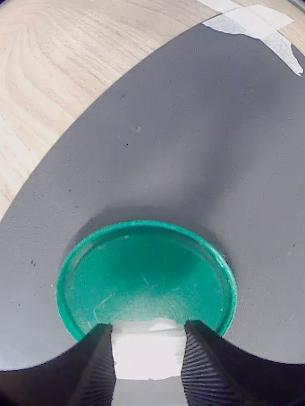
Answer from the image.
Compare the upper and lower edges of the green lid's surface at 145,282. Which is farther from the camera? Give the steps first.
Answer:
Normal (right, down, forward): [0.02, 0.08, -1.00]
Result: the lower edge
